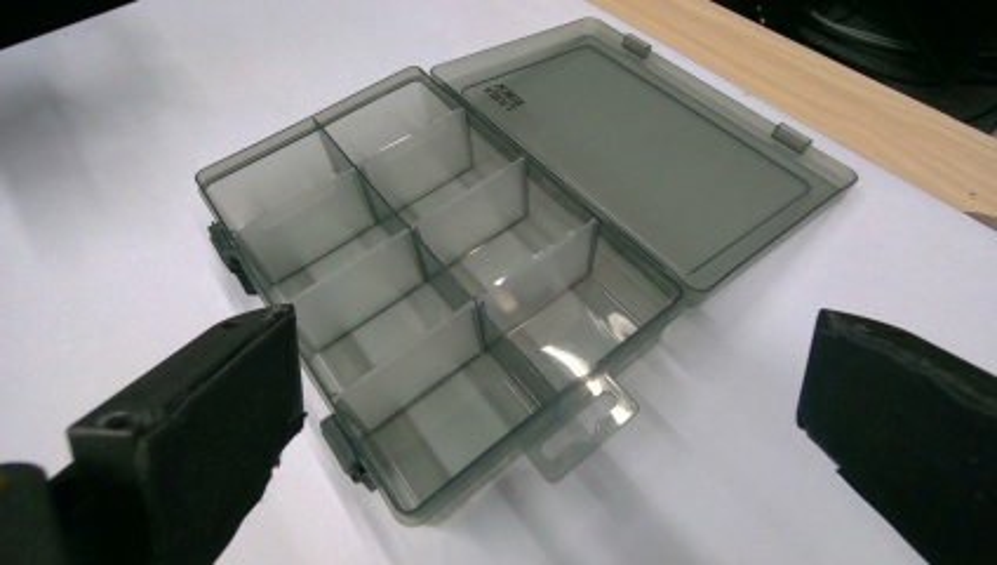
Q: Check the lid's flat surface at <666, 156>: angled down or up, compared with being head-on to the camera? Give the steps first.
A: Normal (right, down, forward): [-0.07, -0.52, -0.85]
Result: Up.
